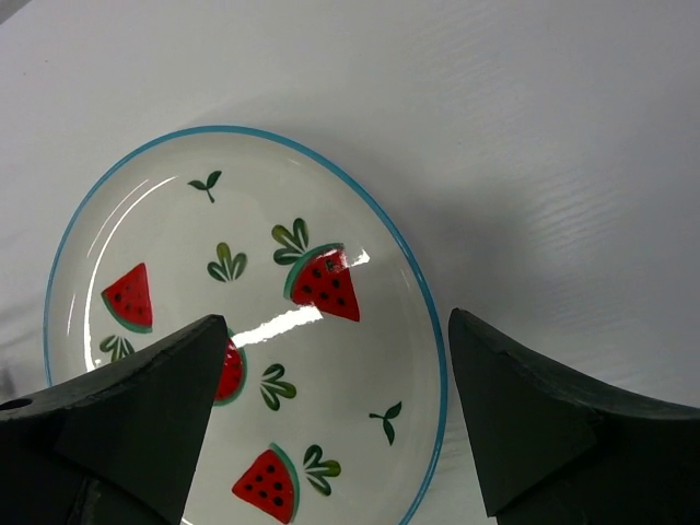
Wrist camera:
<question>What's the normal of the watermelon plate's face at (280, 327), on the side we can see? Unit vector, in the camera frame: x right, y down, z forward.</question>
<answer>[-0.33, 0.07, -0.94]</answer>
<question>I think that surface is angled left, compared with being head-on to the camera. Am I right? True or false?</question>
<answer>true</answer>
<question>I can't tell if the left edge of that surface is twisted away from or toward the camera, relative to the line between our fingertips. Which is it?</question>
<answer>away from the camera</answer>
